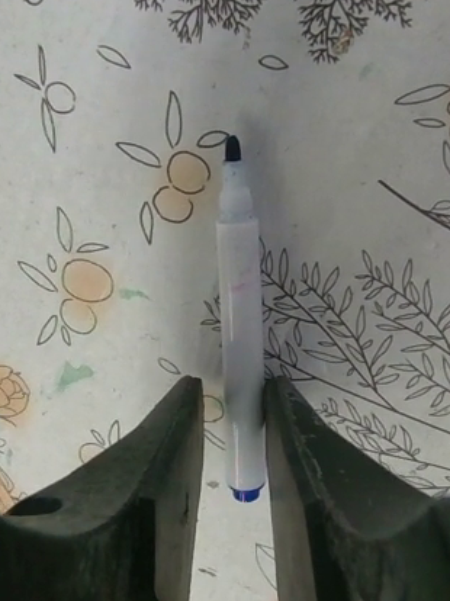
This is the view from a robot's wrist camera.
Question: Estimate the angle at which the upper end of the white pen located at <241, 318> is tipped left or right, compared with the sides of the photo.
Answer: left by 2 deg

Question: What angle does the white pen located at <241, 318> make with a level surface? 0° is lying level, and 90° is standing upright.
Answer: 2 deg

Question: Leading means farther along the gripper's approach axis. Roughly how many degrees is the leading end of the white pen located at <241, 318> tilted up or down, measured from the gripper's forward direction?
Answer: up by 60 deg

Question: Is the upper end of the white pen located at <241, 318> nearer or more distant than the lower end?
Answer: nearer

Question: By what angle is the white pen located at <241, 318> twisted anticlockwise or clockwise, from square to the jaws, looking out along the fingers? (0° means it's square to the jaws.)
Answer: anticlockwise by 2 deg

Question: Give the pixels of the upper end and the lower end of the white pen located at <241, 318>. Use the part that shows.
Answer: <234, 137> and <249, 501>

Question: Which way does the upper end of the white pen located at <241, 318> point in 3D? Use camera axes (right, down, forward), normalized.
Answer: x=-0.05, y=-0.94, z=-0.33

